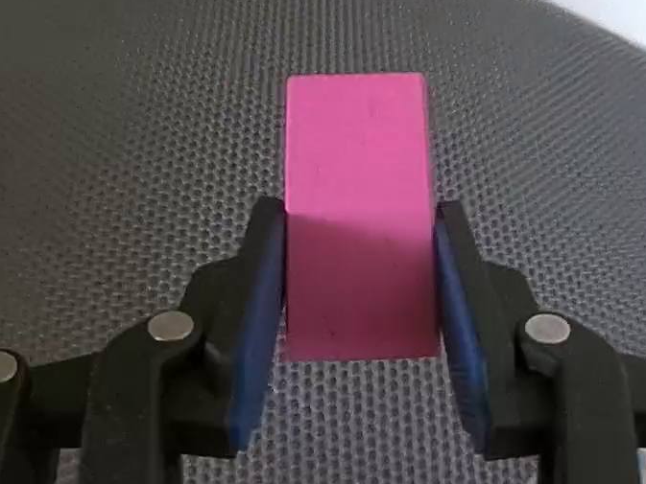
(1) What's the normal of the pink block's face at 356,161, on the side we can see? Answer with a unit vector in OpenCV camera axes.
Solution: x=-0.06, y=-0.18, z=-0.98
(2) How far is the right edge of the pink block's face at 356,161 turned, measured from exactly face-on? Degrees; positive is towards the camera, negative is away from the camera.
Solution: 1
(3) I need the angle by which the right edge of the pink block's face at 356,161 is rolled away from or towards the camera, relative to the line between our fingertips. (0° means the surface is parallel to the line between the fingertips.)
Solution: 0°.
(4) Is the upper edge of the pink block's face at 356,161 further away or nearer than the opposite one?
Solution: Further away.
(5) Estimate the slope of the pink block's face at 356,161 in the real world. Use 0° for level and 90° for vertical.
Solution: 15°.
